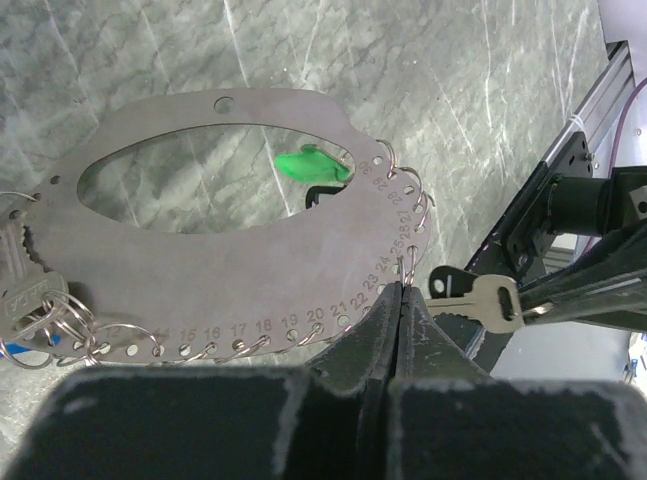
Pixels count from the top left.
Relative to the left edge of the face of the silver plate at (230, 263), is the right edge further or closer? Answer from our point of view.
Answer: Closer
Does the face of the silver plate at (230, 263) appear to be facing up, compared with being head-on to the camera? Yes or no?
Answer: Yes
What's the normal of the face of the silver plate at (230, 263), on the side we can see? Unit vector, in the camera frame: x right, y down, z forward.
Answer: [-0.23, -0.40, -0.89]
